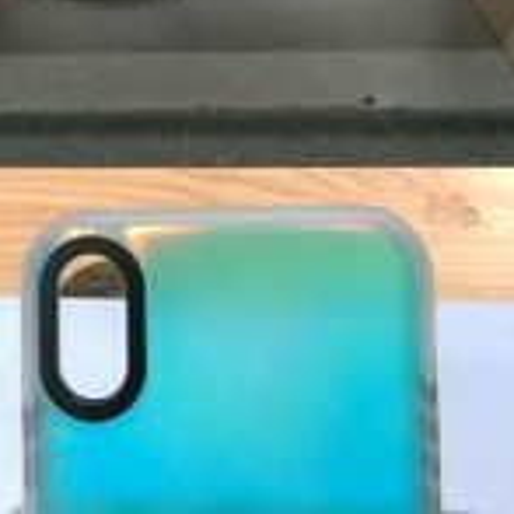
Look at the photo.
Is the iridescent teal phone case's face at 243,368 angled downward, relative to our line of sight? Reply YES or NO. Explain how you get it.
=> Normal (right, down, forward): (0.09, 0.16, -0.98)
Result: YES
